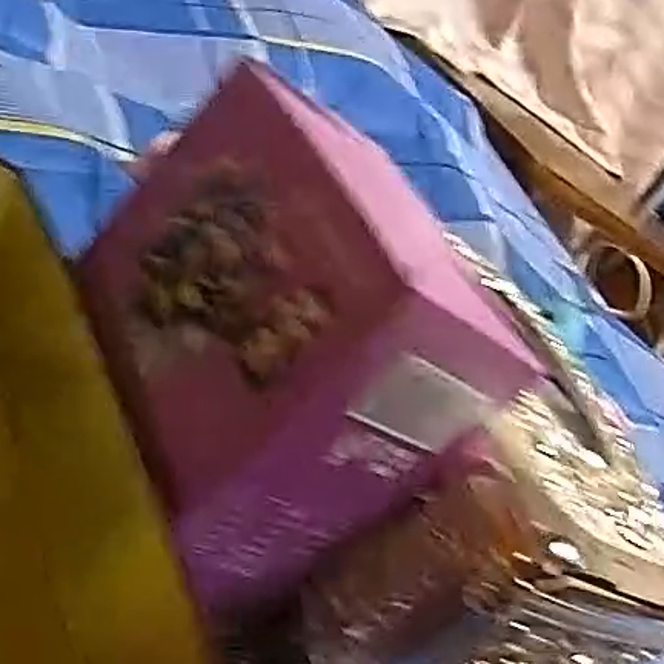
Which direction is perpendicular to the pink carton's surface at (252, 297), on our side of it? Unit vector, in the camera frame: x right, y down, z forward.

(-0.62, -0.30, -0.72)

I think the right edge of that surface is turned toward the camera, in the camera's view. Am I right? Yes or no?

Yes.

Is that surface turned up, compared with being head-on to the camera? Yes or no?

Yes.

